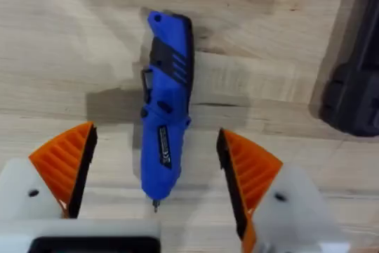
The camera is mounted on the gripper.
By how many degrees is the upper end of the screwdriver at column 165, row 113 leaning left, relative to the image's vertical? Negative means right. -6
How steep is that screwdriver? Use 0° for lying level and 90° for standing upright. 4 deg
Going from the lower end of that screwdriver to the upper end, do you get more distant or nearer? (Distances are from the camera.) nearer
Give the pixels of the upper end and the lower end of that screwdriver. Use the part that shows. column 176, row 13 and column 154, row 210
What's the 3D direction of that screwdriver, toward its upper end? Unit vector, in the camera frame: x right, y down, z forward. x=0.13, y=-0.97, z=-0.22
